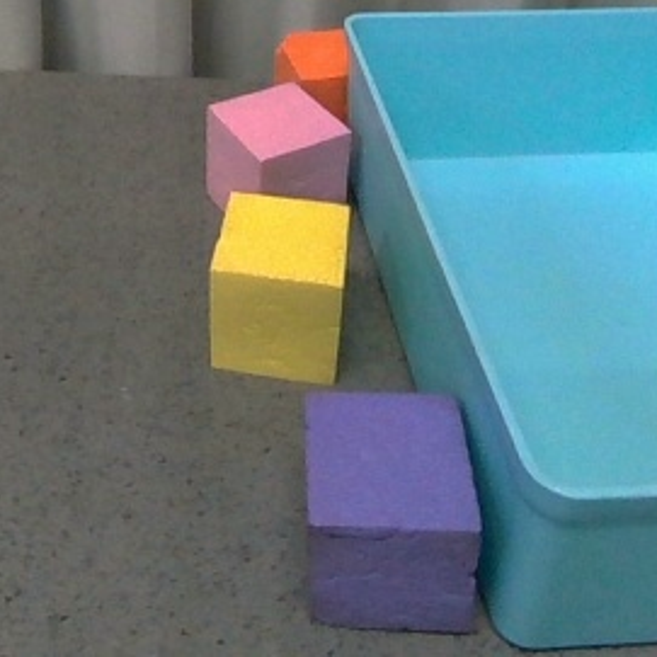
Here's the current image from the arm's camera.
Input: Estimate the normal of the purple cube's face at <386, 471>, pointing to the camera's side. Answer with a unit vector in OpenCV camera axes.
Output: (0.06, -0.71, -0.70)
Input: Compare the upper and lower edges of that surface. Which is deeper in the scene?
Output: upper
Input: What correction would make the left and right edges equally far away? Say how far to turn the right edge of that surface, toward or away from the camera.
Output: turn it toward the camera by 8°
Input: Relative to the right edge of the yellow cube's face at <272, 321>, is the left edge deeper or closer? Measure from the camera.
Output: deeper
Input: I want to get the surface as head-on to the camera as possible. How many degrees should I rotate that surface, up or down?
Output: turn it up by 43°
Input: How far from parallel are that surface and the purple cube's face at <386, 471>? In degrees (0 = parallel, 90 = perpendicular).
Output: 89°
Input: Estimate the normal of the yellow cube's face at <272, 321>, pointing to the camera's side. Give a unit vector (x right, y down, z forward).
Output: (-0.10, 0.68, -0.72)
